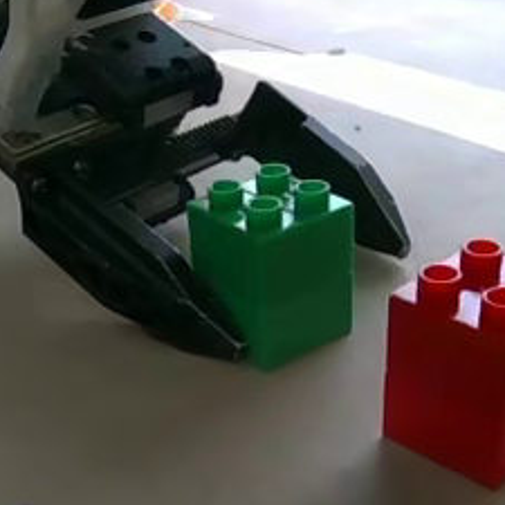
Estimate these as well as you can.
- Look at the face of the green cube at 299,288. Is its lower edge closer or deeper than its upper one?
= Deeper.
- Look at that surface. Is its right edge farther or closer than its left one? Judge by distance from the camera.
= Farther.
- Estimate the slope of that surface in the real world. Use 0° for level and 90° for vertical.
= 88 degrees.
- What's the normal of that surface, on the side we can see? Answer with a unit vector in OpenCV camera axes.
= (0.55, 0.31, -0.77)
